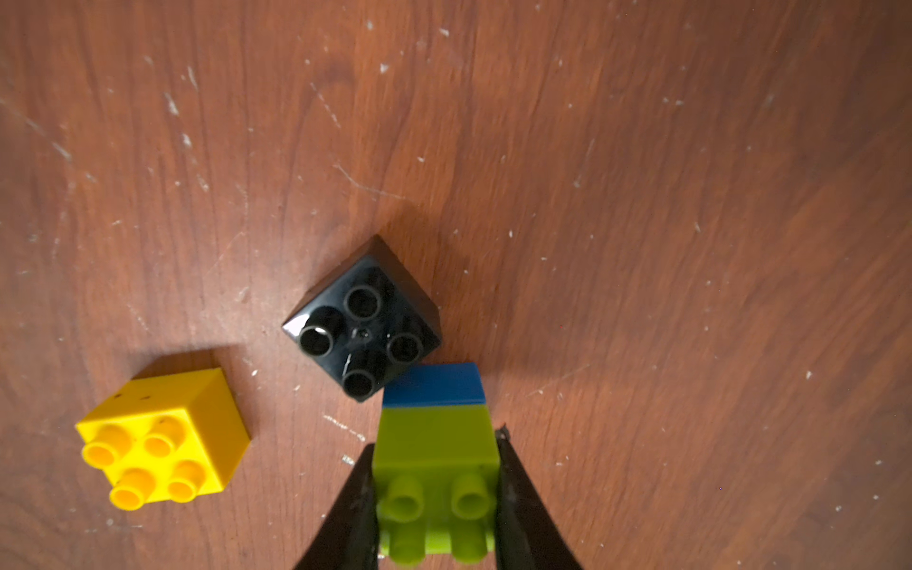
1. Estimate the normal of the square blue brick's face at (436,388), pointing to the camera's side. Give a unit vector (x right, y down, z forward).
x=0.02, y=-0.89, z=-0.45
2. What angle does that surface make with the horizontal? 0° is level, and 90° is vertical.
85 deg
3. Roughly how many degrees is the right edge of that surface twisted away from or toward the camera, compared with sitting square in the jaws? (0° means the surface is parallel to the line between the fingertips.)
0 deg
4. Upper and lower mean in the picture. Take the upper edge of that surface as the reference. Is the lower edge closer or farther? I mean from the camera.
closer
